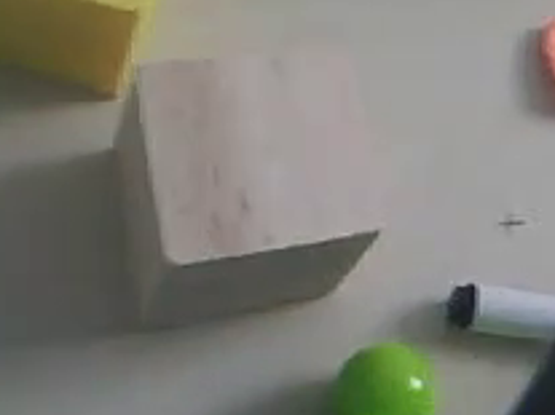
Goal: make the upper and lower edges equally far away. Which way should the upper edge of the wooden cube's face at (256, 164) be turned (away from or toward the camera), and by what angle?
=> turn it 22 deg toward the camera
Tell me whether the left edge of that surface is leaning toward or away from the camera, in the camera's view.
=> toward the camera
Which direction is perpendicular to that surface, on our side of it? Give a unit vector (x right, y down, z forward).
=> x=0.18, y=-0.35, z=-0.92
